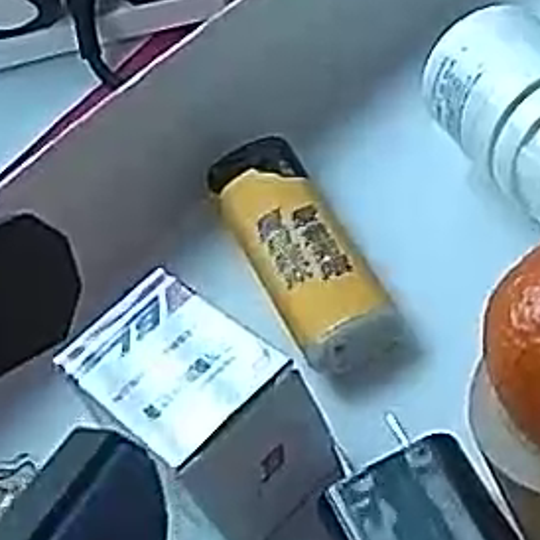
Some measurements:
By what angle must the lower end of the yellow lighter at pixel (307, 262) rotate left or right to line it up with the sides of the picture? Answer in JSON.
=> {"turn": "left", "degrees": 34}
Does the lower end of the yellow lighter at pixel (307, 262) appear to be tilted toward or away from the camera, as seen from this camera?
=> toward
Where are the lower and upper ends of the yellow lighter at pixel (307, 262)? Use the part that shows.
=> (381, 372) and (235, 151)
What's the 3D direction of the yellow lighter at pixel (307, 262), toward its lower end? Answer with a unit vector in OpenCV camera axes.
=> x=0.35, y=0.57, z=-0.74
